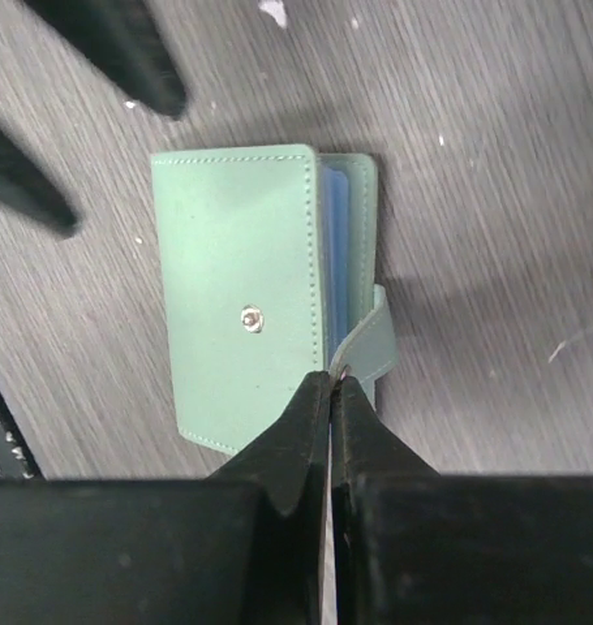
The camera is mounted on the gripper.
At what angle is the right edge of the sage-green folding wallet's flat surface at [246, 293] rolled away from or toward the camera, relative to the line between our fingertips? 32° toward the camera.
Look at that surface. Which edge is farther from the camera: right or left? The left edge.
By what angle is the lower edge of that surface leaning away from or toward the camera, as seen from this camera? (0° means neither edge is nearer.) 15° away from the camera.
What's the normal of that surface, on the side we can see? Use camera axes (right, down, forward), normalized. x=-0.59, y=0.22, z=-0.78
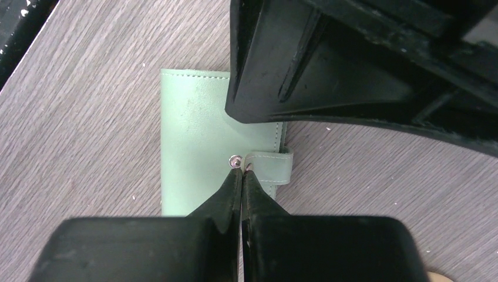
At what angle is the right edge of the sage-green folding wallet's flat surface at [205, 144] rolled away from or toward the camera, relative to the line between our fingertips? 1° toward the camera.
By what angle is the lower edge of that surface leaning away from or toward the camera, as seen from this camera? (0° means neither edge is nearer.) 19° away from the camera.
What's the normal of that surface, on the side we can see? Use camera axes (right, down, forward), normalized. x=-0.01, y=0.31, z=-0.95
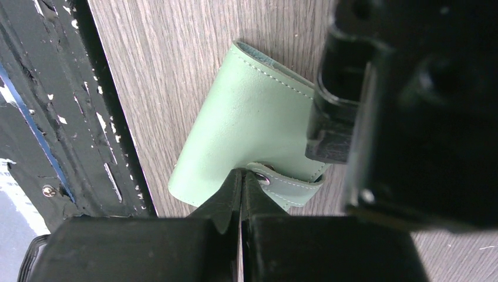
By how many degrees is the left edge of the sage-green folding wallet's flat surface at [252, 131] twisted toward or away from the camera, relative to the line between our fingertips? 5° away from the camera.
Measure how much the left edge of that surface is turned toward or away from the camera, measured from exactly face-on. 5° away from the camera.
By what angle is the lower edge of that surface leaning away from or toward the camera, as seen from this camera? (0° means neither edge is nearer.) 34° away from the camera.
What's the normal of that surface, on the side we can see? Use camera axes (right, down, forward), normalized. x=-0.08, y=0.58, z=-0.81
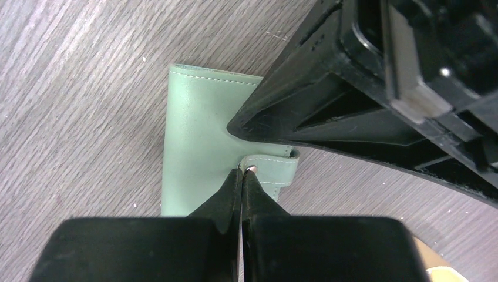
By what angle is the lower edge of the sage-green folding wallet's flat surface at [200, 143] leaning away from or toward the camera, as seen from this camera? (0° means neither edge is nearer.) 26° away from the camera.
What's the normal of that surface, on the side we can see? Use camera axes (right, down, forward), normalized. x=0.10, y=0.43, z=-0.90
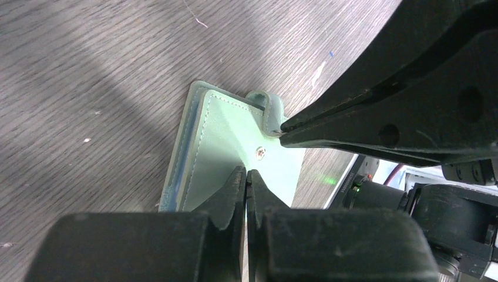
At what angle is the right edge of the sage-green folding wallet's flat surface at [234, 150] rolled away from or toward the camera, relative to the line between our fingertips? 42° away from the camera.
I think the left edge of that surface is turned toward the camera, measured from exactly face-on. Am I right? Yes.
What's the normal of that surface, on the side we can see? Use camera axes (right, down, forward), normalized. x=0.67, y=0.18, z=-0.72
